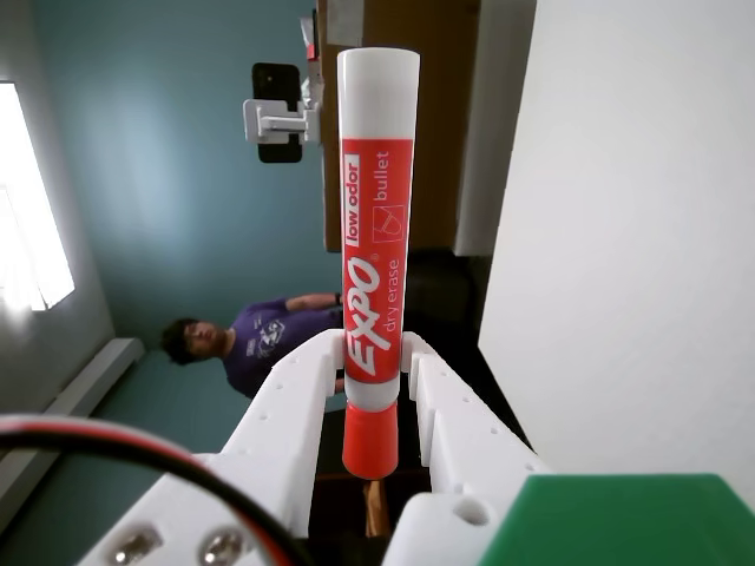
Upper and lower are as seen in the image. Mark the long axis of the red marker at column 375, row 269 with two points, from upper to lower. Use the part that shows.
column 379, row 49 and column 371, row 478
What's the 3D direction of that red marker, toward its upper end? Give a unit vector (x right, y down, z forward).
[0.02, -0.92, -0.40]
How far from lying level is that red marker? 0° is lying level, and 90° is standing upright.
2 degrees.
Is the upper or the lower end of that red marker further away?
The lower end.
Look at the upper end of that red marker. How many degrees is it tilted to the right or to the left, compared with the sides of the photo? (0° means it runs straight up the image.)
To the right by 1 degree.
